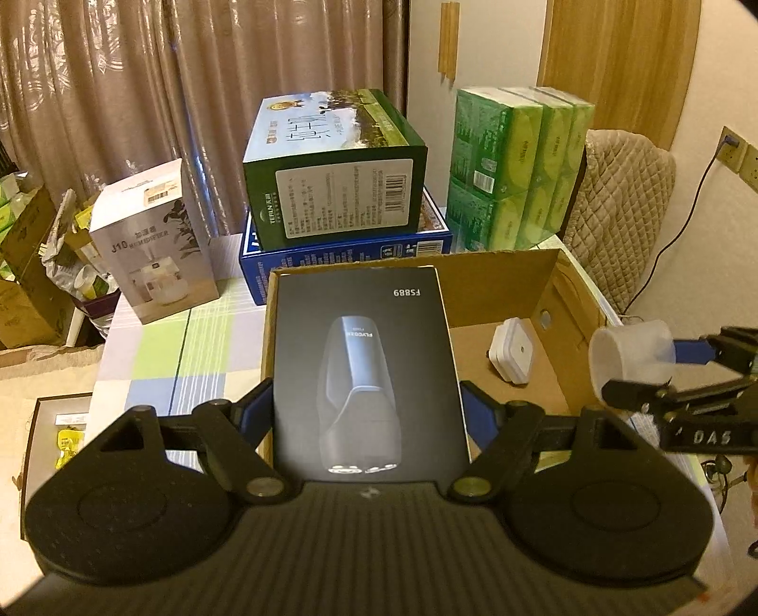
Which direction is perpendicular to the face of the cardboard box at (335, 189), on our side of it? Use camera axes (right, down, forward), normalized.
x=0.20, y=0.74, z=-0.64
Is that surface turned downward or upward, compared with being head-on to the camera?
Down.
